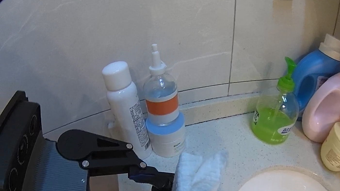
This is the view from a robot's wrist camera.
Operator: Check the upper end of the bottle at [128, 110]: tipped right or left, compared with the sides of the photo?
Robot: Left.
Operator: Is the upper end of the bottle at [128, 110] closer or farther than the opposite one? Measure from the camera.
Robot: Closer.
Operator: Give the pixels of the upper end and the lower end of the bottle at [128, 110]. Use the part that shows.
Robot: [113, 62] and [144, 158]
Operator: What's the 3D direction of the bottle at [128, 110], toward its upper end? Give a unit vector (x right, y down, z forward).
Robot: x=-0.11, y=-0.84, z=-0.53
